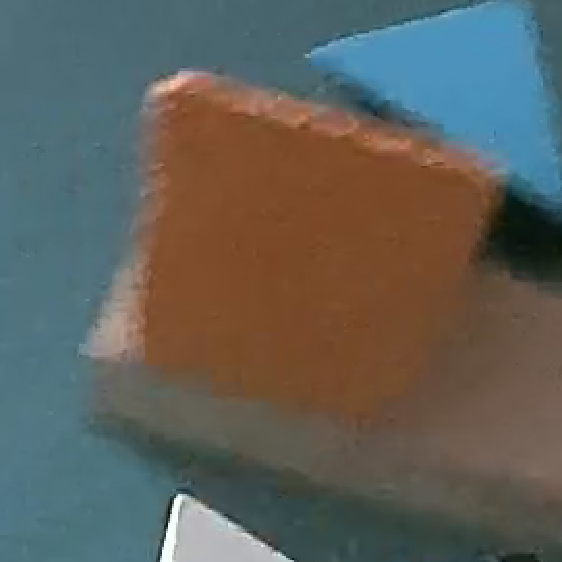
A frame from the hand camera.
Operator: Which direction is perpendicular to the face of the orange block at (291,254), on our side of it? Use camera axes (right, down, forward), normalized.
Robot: [-0.19, 0.65, -0.74]
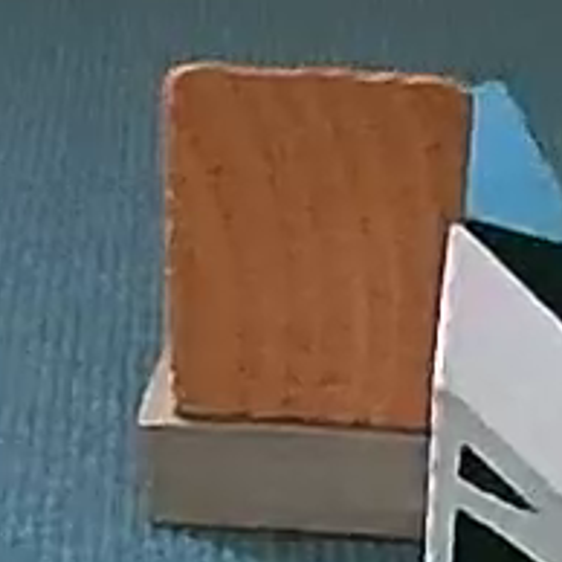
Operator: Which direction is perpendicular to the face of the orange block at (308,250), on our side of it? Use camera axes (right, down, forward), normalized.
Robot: [-0.06, 0.57, -0.82]
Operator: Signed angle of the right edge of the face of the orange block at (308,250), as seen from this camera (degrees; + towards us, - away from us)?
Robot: 3
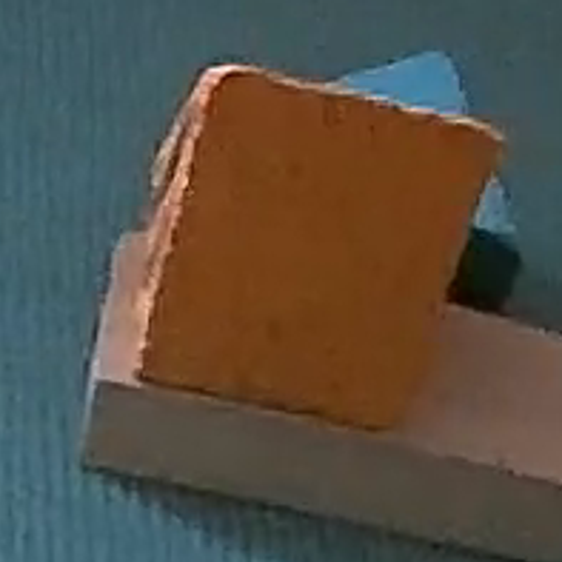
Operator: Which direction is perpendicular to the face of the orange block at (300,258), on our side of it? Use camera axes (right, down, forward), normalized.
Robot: [-0.02, 0.56, -0.83]
